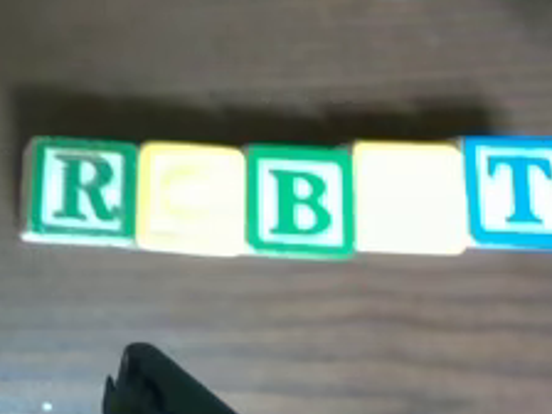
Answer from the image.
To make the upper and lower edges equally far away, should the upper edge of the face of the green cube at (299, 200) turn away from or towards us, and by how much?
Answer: Turn it towards us by 3 deg
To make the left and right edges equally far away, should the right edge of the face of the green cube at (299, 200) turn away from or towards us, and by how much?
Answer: Turn it towards us by 22 deg
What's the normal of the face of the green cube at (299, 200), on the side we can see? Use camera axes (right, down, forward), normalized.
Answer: [0.36, -0.04, -0.93]
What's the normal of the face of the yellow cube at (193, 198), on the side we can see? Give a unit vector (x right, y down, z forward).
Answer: [0.38, -0.05, -0.92]
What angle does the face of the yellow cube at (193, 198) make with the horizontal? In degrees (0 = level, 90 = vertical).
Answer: 0 deg
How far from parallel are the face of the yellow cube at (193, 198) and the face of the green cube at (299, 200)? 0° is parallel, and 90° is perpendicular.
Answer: 1 deg
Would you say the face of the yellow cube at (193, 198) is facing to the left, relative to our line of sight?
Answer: No
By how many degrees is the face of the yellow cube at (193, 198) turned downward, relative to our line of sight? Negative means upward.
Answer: -4
